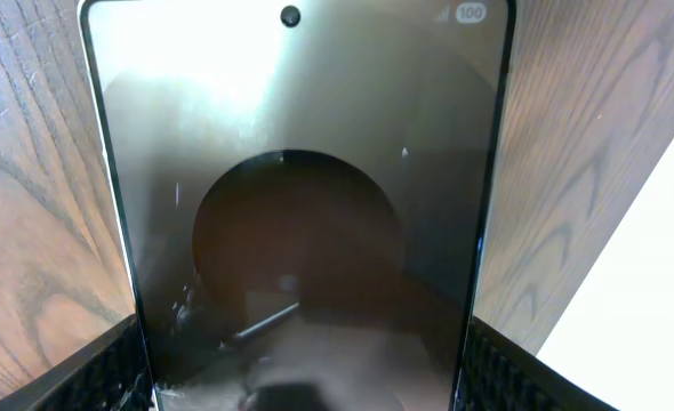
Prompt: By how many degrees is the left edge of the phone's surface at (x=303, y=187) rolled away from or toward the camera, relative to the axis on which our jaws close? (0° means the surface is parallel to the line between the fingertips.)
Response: 1° away.

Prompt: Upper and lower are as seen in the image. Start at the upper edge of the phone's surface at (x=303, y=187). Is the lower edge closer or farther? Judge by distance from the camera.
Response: Farther.

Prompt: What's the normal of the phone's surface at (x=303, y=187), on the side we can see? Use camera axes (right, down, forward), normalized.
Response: [0.04, 0.34, -0.94]

